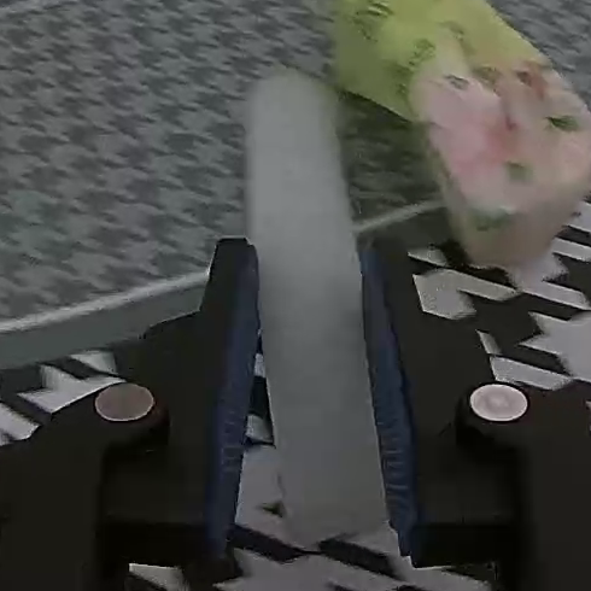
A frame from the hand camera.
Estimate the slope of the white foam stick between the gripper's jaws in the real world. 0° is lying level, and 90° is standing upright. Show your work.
Ends: upper x=290, y=69; lower x=336, y=541
Axis, lower to upper (right, down, forward): (-0.08, -0.94, 0.32)
Up: (0.02, -0.46, -0.89)
Result: 9°
